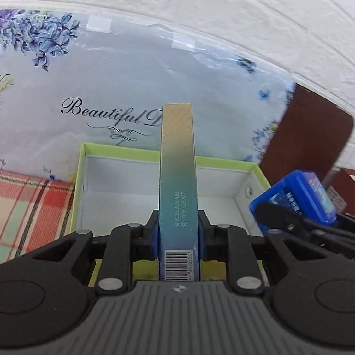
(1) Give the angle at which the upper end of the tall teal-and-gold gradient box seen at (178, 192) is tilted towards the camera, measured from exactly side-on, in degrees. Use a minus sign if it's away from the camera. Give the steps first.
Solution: Ends: upper (178, 103); lower (178, 281)
Axis, lower to upper (right, down, forward): x=0.00, y=-0.88, z=0.47
Result: -28
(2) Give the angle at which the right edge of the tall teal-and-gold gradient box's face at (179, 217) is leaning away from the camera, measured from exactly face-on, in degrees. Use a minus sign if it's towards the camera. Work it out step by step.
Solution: Normal (right, down, forward): x=-0.04, y=-0.47, z=-0.88
Result: -2
